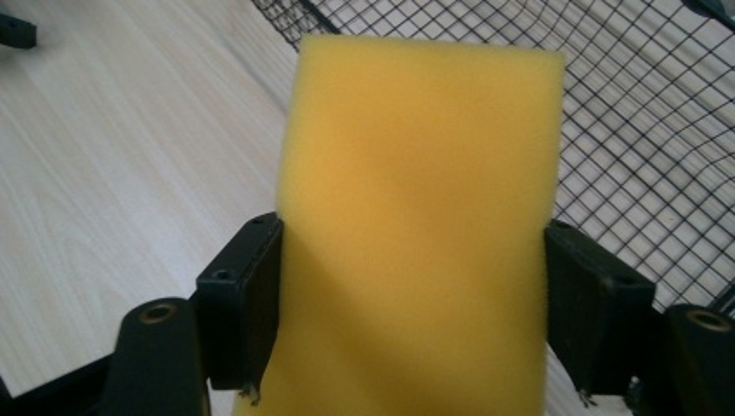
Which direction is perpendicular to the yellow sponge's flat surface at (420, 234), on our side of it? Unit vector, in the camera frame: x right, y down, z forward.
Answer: x=-0.08, y=-0.04, z=-1.00
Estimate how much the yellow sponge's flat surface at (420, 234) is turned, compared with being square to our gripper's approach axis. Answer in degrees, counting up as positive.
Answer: 20
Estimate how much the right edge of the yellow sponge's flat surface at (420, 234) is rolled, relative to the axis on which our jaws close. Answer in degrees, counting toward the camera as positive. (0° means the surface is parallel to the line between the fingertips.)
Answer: 5
